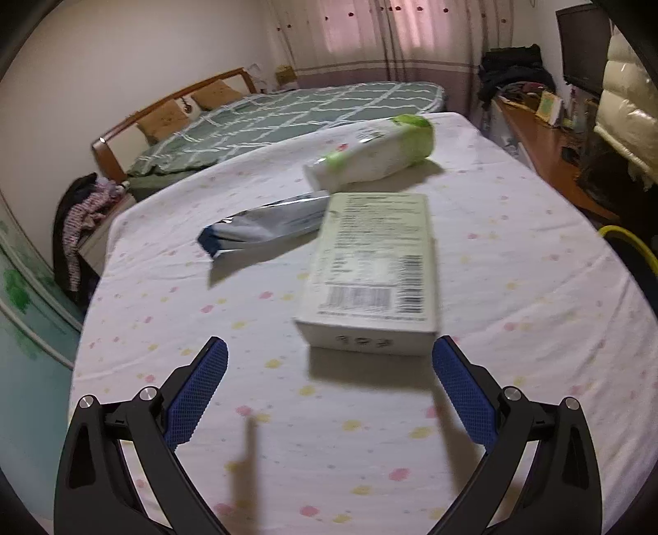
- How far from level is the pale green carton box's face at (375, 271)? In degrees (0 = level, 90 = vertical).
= 1 deg
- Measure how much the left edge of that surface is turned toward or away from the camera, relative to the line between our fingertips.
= 10 deg away from the camera
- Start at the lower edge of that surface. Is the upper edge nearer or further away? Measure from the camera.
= further away
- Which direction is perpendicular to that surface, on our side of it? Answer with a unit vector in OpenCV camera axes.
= x=-0.15, y=-0.64, z=-0.75
